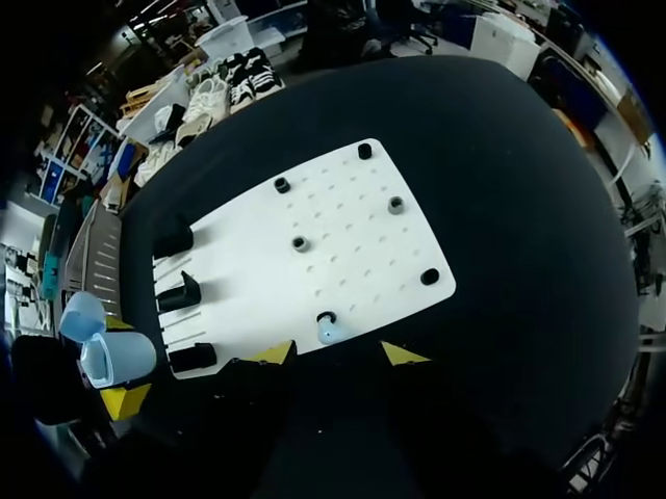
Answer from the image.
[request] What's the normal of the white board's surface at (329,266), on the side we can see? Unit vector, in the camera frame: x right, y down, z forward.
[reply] x=-0.19, y=-0.25, z=-0.95
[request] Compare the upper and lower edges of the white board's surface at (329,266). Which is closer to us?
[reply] Lower
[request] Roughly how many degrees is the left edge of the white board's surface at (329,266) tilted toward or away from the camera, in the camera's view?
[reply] 12° away
